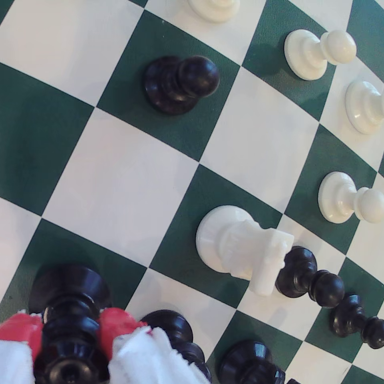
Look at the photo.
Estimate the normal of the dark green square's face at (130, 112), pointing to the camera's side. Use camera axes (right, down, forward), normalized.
x=0.32, y=0.08, z=-0.94
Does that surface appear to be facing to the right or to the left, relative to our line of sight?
To the right.
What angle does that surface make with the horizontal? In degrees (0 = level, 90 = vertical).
0 degrees.
